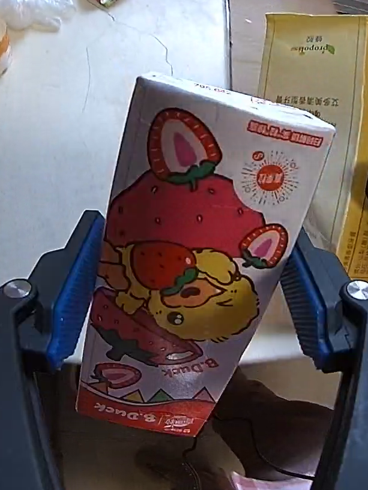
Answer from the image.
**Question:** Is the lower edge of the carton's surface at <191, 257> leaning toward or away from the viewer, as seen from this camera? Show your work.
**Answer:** Normal (right, down, forward): x=-0.07, y=0.48, z=-0.88
Result: Away

